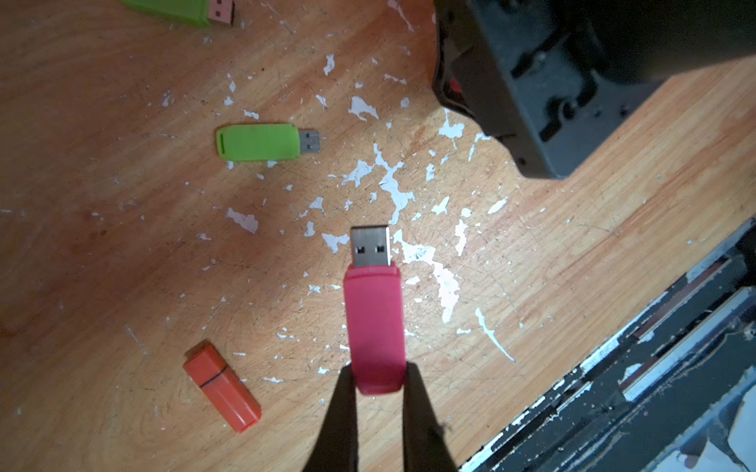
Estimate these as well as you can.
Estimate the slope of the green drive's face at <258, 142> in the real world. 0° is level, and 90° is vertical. 3°.
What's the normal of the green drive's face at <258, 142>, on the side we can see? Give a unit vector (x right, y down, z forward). (0.16, 0.11, -0.98)
